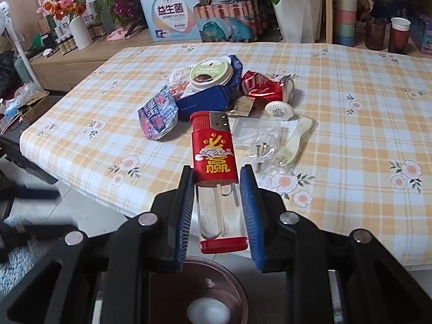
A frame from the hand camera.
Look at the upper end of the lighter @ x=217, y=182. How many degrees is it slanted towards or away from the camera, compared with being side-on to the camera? 23 deg away.
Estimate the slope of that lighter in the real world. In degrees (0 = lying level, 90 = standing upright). 16 deg.
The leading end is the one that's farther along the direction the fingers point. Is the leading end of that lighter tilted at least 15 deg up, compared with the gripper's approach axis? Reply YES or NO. YES
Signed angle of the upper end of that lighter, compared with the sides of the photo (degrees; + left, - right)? 8
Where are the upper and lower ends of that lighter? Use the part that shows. x=208, y=110 and x=226, y=252
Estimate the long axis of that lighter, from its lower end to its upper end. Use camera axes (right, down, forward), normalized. (-0.12, -0.89, 0.43)
